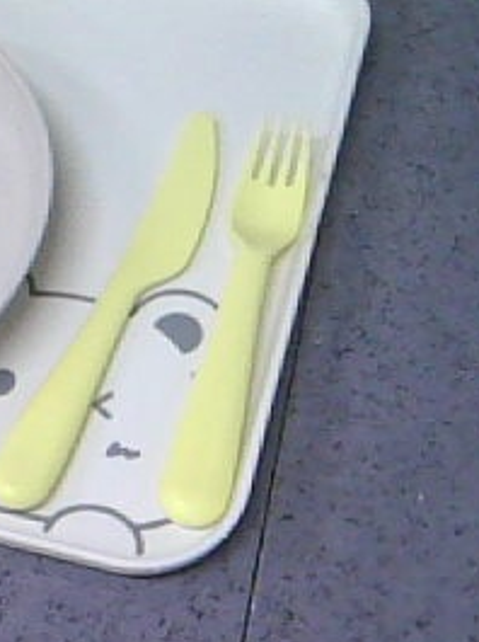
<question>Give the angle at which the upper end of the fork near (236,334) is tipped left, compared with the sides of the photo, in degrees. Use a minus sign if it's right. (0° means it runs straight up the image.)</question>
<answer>-14</answer>
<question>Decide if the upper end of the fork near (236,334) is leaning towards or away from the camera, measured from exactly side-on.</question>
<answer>Away</answer>
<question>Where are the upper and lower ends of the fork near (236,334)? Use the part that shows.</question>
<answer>(288,129) and (188,526)</answer>
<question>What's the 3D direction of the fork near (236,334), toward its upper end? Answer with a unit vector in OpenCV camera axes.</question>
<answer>[0.18, -0.78, 0.60]</answer>
